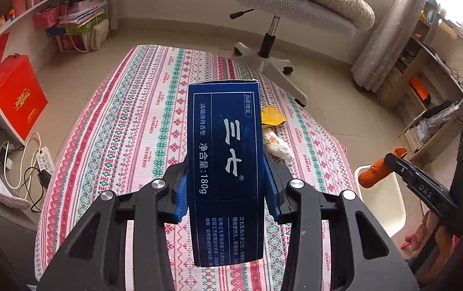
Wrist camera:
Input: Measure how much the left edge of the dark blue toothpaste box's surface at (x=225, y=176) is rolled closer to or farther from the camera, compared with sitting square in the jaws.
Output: 0 degrees
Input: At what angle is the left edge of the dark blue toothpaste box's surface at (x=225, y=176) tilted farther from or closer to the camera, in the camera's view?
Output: 0 degrees
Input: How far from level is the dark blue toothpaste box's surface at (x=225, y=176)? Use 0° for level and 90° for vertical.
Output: 32 degrees
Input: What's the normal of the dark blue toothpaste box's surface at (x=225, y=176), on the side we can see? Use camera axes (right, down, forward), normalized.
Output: [0.04, -0.01, -1.00]
